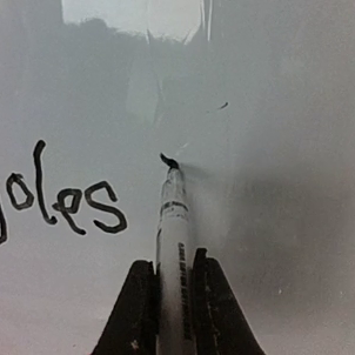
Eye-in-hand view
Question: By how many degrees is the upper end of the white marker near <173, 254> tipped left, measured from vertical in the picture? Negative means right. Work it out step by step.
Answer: Ends: upper <173, 154>; lower <174, 354>
Result: 0

